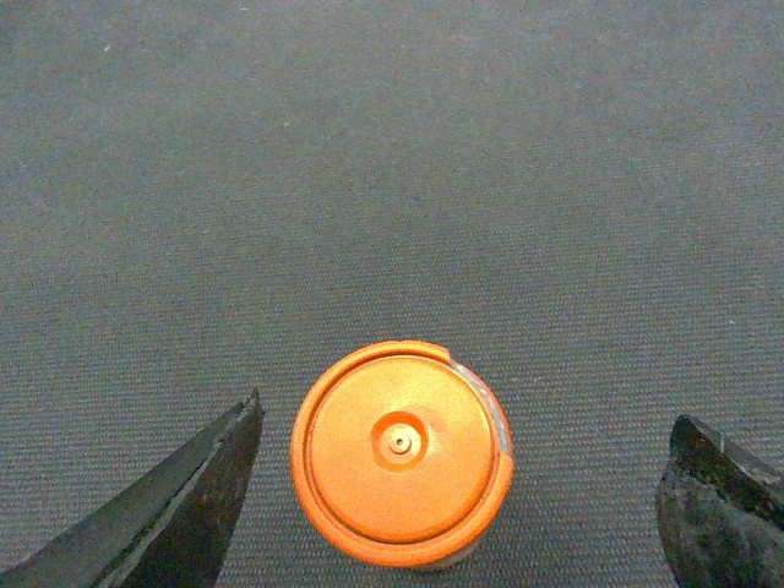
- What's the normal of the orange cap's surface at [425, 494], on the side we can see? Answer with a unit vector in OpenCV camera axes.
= [-0.09, -0.51, -0.85]
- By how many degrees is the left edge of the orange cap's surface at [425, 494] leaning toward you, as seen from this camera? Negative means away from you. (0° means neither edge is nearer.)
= -2
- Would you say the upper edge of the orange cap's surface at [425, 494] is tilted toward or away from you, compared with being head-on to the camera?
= Away from me.
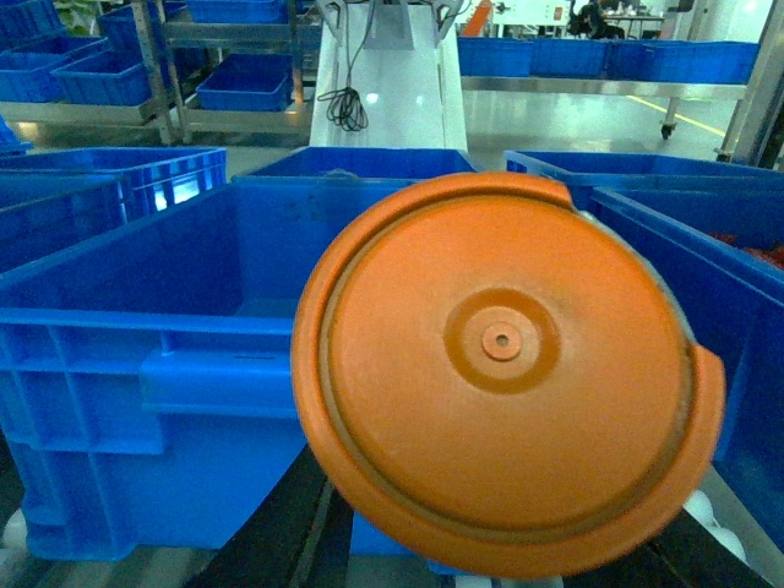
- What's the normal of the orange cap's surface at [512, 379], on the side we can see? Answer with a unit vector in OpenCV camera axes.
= [-0.04, -0.02, -1.00]
